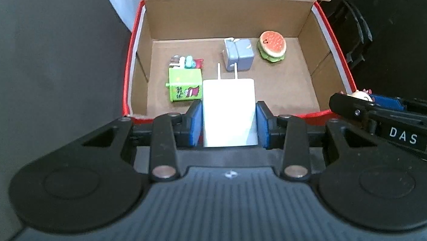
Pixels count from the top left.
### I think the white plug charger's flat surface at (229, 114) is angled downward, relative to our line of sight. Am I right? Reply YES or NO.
NO

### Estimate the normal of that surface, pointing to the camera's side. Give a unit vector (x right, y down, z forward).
[-0.06, -0.11, -0.99]

